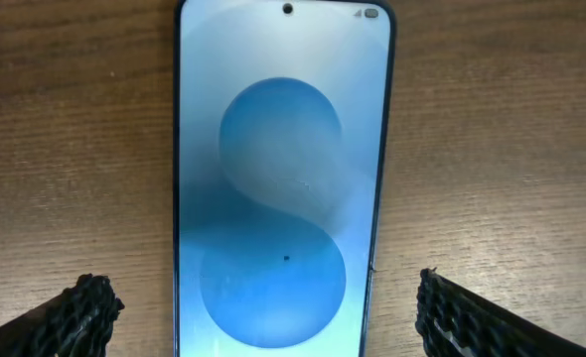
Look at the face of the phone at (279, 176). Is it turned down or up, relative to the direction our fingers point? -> Up
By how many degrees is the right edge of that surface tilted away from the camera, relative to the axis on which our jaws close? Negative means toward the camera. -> 3
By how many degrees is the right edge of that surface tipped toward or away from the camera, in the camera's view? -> Away from the camera by 5°
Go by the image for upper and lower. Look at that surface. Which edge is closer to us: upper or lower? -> The upper edge
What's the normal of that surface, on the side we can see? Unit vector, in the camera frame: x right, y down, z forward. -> (0.13, 0.15, -0.98)
